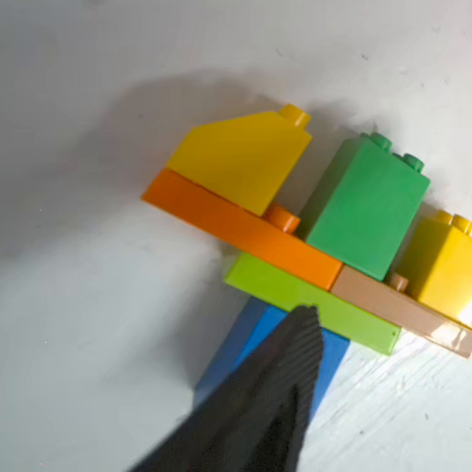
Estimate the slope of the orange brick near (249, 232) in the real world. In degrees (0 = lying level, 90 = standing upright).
0°.

